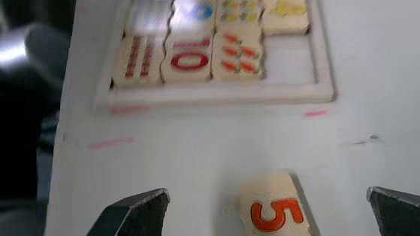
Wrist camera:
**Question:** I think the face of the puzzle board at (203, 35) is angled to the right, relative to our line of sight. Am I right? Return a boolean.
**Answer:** false

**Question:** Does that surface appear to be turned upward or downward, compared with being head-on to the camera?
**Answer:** upward

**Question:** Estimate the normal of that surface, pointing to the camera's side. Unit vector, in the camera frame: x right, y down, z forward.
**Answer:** (-0.12, -0.54, -0.83)

